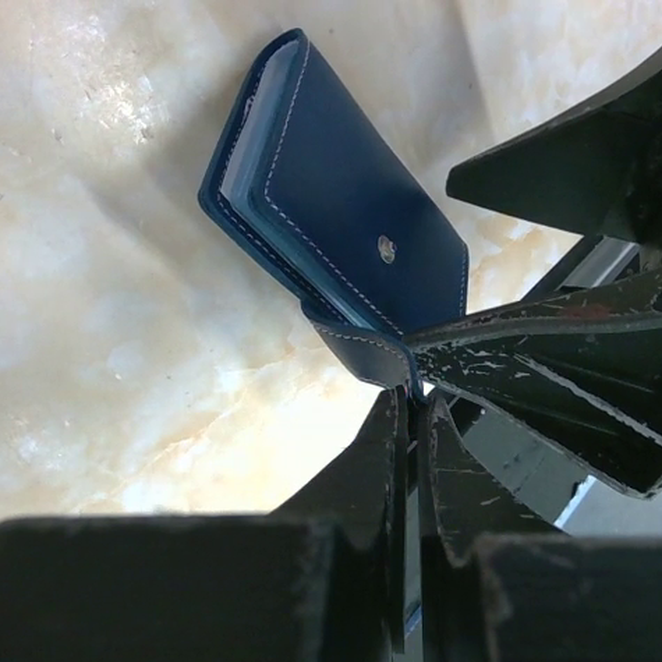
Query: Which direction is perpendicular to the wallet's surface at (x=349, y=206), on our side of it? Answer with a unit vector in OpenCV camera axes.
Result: (0.77, -0.19, -0.61)
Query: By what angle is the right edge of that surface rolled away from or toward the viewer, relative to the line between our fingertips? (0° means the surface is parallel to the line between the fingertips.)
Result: Away from the viewer by 57 degrees
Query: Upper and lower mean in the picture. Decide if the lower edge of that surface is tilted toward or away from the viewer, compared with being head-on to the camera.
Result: Toward the viewer
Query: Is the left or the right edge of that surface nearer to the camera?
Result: The left edge
